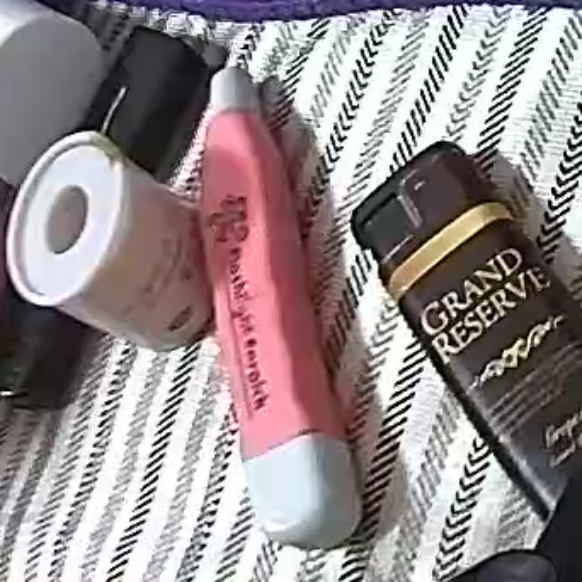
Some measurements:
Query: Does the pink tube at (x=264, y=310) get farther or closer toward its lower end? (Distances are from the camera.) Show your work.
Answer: Ends: lower (x=323, y=547); upper (x=229, y=68)
Axis, upper to lower (right, down, forward): (0.17, 0.85, -0.50)
Result: closer
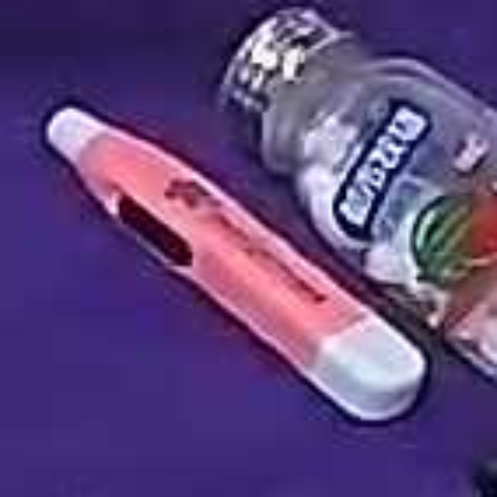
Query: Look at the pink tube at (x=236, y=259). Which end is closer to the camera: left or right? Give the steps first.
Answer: Ends: right (x=415, y=406); left (x=53, y=117)
Axis, left to right (right, down, forward): (0.69, 0.55, -0.48)
Result: right
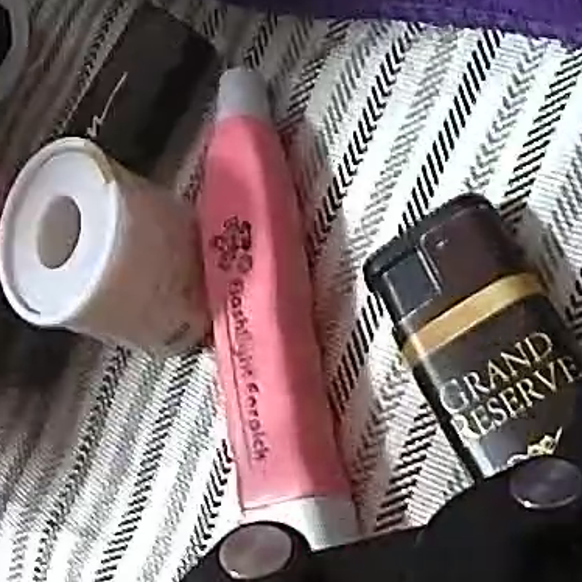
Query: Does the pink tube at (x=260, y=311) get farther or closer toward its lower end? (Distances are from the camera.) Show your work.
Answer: Ends: lower (x=307, y=550); upper (x=239, y=69)
Axis, upper to lower (right, down, forward): (0.12, 0.92, -0.37)
Result: closer
